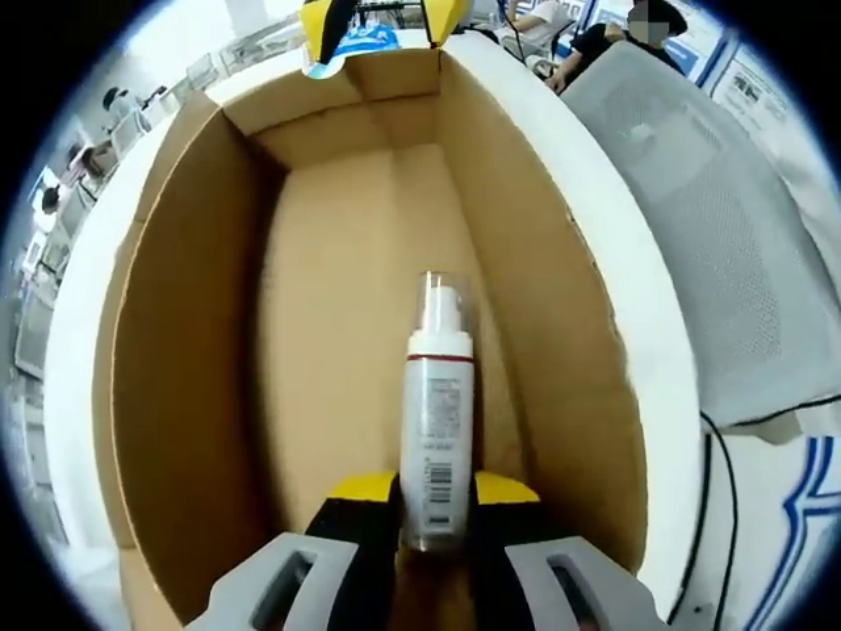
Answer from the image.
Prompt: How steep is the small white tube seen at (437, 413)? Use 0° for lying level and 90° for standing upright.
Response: 7°

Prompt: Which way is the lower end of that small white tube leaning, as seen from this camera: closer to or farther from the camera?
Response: Closer

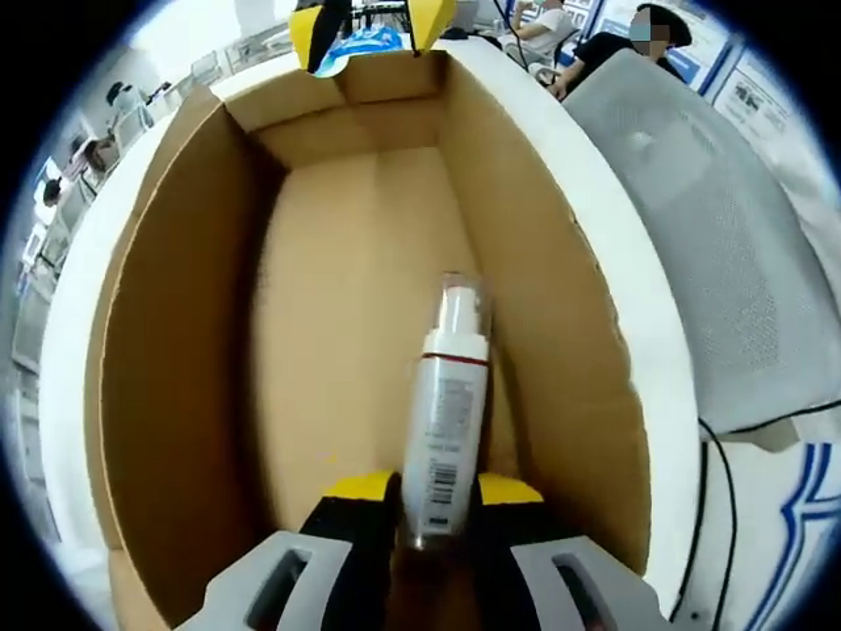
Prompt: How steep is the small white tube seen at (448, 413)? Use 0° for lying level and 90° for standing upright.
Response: 4°

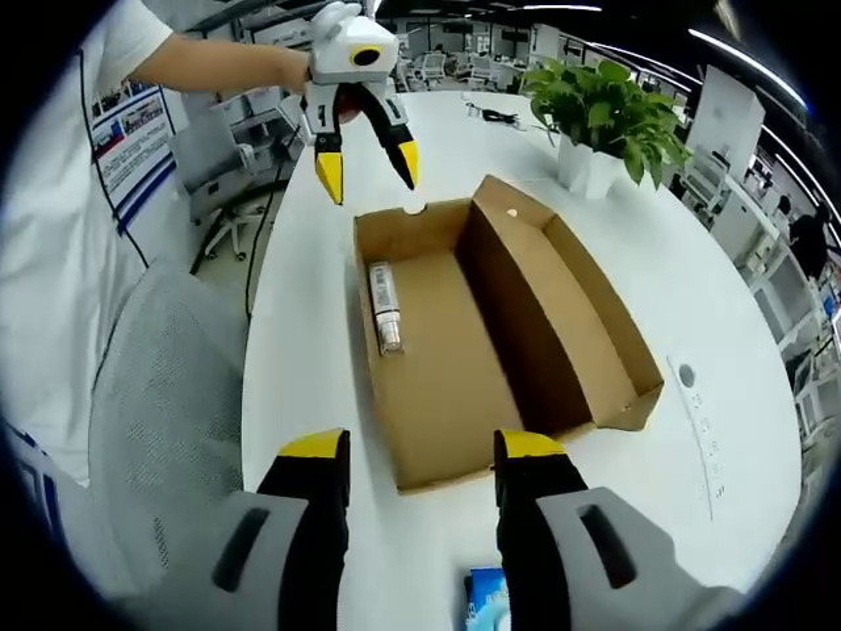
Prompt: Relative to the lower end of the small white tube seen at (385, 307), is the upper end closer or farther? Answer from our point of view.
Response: Farther

